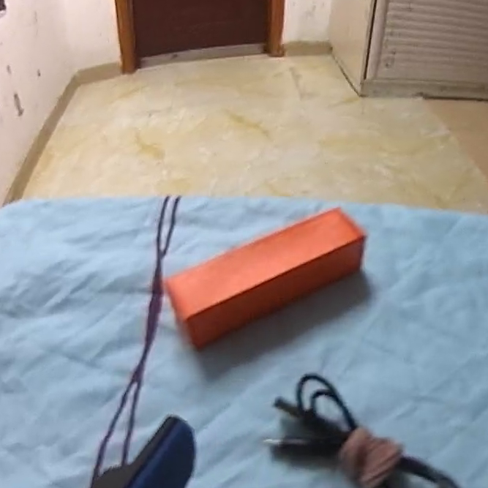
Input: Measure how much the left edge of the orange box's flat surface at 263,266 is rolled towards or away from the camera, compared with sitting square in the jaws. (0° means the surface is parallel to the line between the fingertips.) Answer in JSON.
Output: {"direction": "towards", "degrees": 8}
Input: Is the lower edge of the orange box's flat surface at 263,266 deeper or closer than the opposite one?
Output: Closer
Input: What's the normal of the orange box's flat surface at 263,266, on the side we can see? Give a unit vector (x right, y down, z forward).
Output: (-0.06, -0.70, -0.71)
